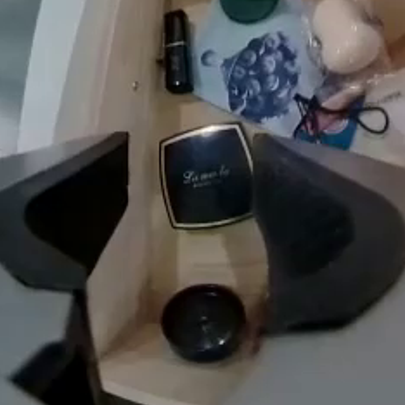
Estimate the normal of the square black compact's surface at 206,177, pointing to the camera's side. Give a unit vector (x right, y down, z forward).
(-0.26, 0.10, -0.96)

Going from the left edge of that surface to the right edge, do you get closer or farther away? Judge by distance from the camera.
Closer

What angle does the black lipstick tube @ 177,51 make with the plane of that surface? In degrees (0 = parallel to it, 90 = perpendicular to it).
1°

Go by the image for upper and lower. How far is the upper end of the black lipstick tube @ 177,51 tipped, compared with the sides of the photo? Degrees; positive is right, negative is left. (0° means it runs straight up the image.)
-2

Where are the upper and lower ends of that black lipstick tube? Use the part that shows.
175,9 and 178,94

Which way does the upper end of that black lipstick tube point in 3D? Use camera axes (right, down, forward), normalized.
(-0.07, -0.99, -0.10)

